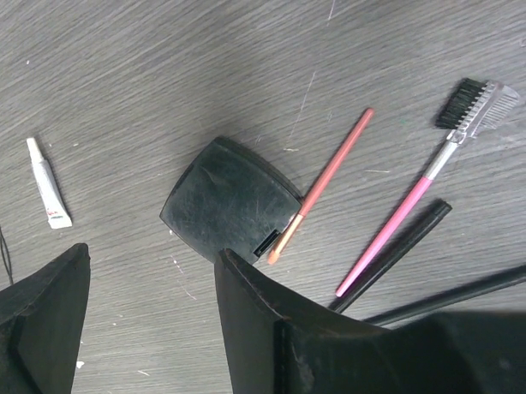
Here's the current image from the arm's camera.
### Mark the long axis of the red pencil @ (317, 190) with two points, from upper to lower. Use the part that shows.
(371, 108) and (268, 262)

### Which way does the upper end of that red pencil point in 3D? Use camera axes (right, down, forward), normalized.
(0.48, -0.82, -0.30)

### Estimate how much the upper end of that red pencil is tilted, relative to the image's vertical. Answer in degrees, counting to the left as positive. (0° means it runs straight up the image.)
-34

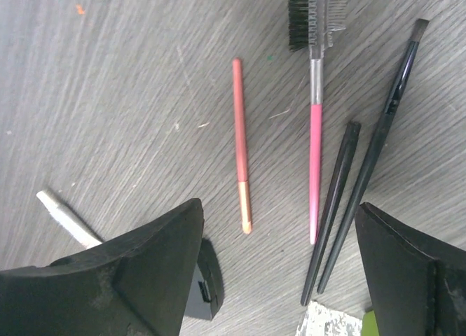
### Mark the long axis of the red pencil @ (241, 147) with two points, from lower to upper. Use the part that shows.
(246, 233) and (235, 58)

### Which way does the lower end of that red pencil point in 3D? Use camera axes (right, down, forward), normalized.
(0.07, 0.90, 0.43)

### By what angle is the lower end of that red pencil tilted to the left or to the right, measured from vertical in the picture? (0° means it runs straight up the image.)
3 deg to the right

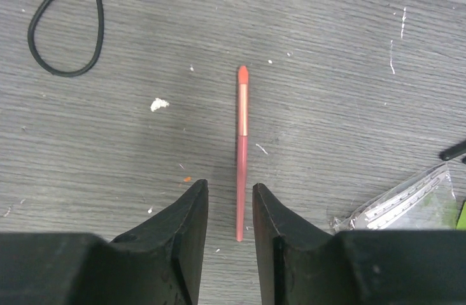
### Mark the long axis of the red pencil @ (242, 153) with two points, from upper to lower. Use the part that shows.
(244, 66) and (240, 241)

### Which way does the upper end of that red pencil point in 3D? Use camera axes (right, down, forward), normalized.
(0.02, -0.99, -0.17)

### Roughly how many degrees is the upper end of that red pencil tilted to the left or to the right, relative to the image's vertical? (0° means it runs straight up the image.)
1 deg to the right

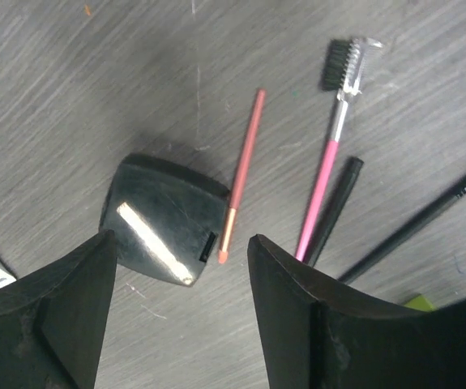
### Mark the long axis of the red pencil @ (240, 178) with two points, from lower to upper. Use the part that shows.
(220, 263) and (262, 89)

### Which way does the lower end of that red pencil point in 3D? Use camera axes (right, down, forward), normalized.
(-0.22, 0.92, 0.33)

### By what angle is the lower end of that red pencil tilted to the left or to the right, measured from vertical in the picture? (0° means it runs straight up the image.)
14 deg to the left

